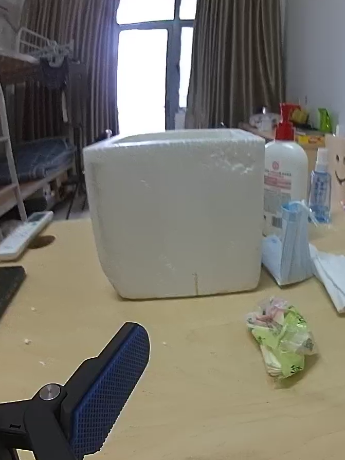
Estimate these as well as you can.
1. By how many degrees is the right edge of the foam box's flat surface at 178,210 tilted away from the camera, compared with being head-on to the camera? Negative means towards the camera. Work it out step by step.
Normal (right, down, forward): x=-0.03, y=0.37, z=-0.93
Result: -1
